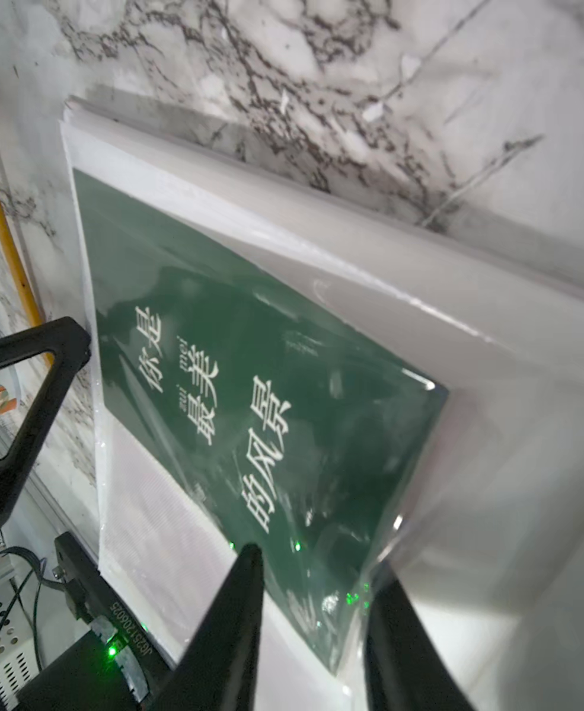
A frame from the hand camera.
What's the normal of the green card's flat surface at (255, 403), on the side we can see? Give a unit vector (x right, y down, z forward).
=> [-0.63, 0.28, -0.73]
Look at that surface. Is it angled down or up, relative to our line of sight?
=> down
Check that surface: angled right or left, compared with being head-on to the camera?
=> left
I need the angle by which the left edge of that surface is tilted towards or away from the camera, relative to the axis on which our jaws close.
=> 36° away
